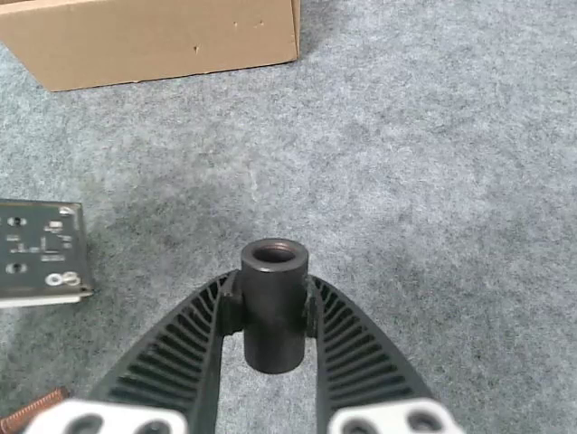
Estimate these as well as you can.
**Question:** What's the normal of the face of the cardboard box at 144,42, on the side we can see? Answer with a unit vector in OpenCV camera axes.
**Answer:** [0.08, 0.90, -0.42]

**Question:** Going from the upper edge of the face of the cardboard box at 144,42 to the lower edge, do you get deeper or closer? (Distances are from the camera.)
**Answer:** deeper

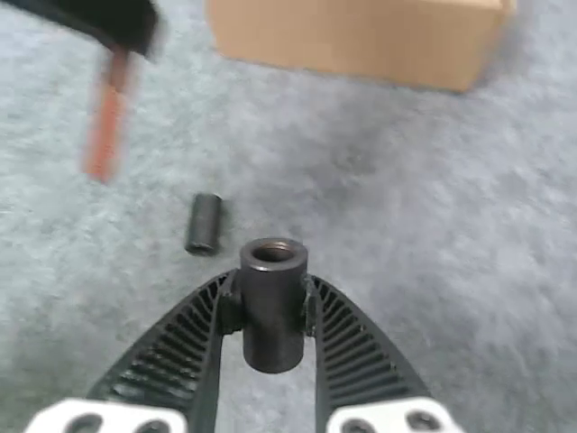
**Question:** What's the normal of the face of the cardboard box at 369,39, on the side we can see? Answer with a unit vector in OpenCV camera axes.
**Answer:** [-0.27, 0.87, -0.40]

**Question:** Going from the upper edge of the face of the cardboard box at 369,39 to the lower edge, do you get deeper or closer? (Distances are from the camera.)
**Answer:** deeper

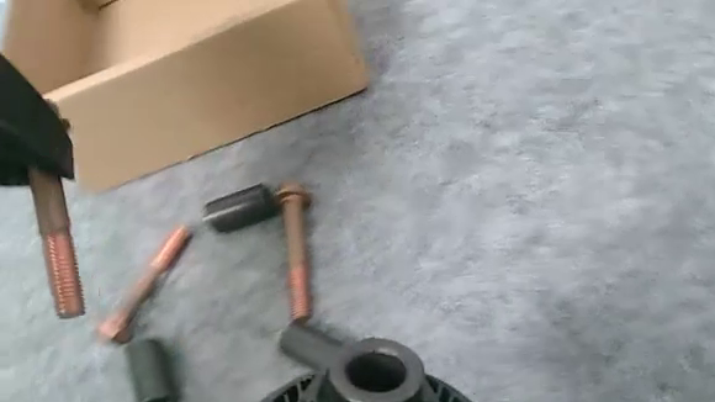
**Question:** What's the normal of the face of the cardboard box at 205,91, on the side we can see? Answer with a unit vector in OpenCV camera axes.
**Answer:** [0.20, 0.77, -0.60]

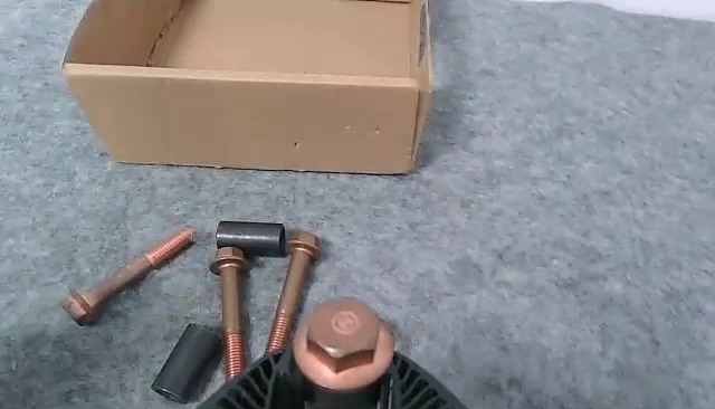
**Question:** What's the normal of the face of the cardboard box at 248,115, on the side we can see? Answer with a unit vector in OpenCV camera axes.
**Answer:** [-0.05, 0.78, -0.62]

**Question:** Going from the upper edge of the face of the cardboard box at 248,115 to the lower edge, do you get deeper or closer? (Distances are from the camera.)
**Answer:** deeper

